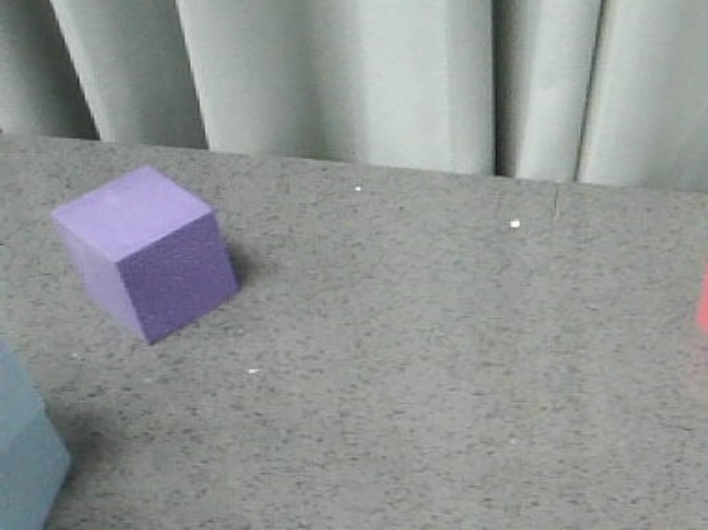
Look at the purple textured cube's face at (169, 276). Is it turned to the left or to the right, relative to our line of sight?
To the right.
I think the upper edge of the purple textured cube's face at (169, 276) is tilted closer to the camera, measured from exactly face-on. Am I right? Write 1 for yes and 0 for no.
1
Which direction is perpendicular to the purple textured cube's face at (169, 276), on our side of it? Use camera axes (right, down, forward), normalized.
(0.67, 0.42, -0.61)
